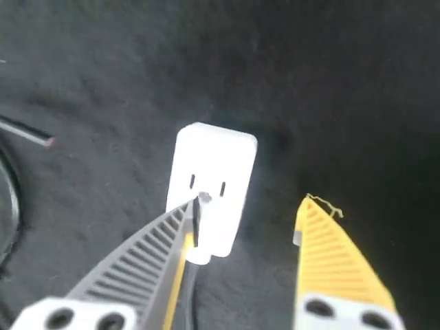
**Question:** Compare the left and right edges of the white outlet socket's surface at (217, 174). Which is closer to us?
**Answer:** right

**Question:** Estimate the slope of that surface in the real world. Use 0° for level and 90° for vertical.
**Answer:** 2°

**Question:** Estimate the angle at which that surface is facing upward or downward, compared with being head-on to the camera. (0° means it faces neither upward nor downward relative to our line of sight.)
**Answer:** down by 14°

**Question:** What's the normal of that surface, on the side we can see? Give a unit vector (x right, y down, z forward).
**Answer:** (-0.15, 0.20, -0.97)

